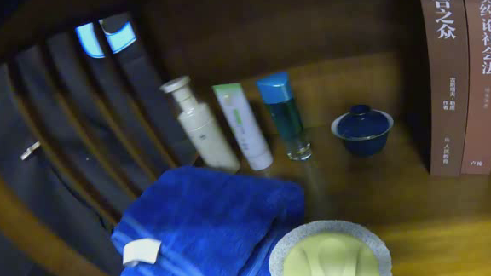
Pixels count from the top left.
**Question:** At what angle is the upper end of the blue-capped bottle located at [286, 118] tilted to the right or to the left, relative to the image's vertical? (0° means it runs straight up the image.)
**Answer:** Left by 21 degrees

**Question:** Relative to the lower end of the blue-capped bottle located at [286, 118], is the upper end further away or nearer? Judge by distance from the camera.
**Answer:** Nearer

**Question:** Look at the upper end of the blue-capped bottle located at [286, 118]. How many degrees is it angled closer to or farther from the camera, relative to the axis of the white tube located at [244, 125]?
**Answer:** Closer by 8 degrees

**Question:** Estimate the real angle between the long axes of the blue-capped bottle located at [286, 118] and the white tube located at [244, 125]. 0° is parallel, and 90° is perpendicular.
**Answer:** 8 degrees

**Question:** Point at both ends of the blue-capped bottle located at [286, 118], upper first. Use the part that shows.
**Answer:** [270, 75] and [303, 161]

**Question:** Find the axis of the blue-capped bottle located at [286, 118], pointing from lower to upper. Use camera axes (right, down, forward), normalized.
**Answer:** x=-0.38, y=-0.78, z=-0.50

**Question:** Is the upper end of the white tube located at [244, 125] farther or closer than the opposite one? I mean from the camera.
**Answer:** Closer

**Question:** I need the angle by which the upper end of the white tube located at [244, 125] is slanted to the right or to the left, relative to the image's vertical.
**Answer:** Left by 25 degrees

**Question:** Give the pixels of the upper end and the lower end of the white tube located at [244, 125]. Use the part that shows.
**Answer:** [225, 82] and [265, 169]

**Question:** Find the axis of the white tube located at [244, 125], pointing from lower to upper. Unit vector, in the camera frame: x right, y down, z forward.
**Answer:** x=-0.37, y=-0.85, z=-0.38

